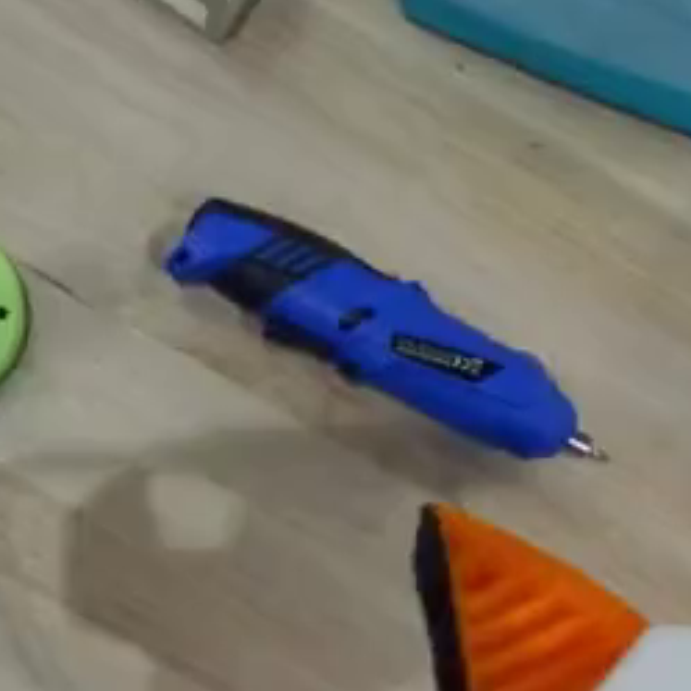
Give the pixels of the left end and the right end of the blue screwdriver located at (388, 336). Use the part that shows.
(186, 222) and (604, 458)

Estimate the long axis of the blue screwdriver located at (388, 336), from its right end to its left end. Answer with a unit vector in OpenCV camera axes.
[-0.86, -0.50, -0.07]

